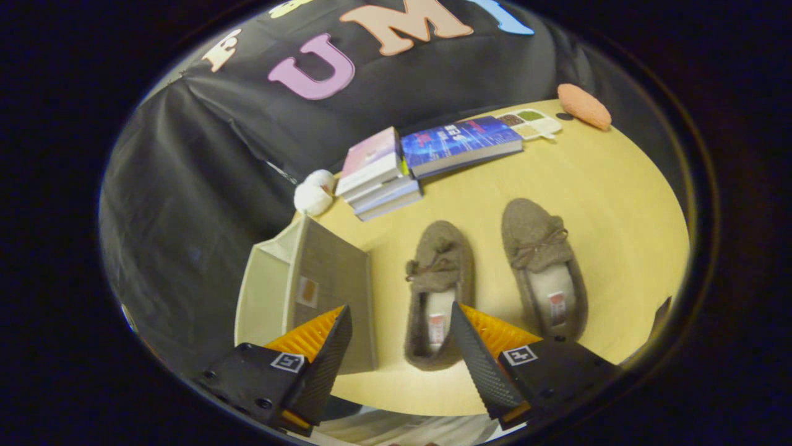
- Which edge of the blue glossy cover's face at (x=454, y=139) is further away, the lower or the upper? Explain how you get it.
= Normal (right, down, forward): x=-0.39, y=-0.58, z=-0.72
Result: Upper.
